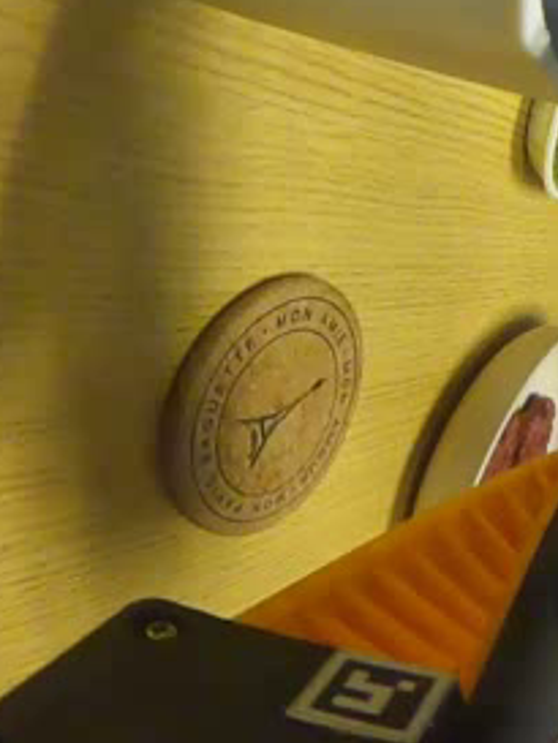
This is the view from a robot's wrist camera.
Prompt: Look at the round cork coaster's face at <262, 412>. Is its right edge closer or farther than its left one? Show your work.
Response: Normal (right, down, forward): x=0.78, y=0.34, z=-0.53
Result: farther

